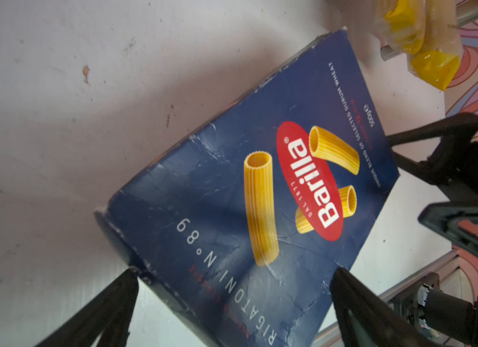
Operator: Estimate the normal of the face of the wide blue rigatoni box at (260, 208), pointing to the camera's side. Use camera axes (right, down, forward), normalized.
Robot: x=0.52, y=-0.01, z=-0.86
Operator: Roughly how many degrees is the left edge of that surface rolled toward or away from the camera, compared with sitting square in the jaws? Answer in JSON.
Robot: {"direction": "toward", "degrees": 29}
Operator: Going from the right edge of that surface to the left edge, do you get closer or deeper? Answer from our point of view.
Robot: Closer.
